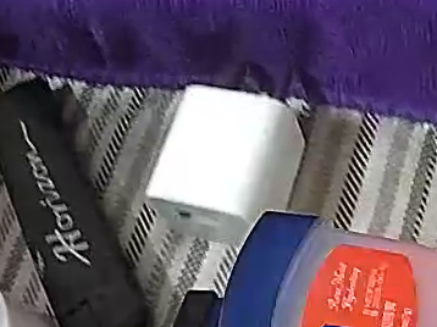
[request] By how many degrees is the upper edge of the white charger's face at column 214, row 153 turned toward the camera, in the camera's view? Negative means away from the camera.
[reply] -27
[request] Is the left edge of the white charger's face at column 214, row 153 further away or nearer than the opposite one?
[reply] further away
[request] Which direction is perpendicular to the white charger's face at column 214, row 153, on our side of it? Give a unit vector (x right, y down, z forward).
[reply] [-0.28, -0.42, -0.86]
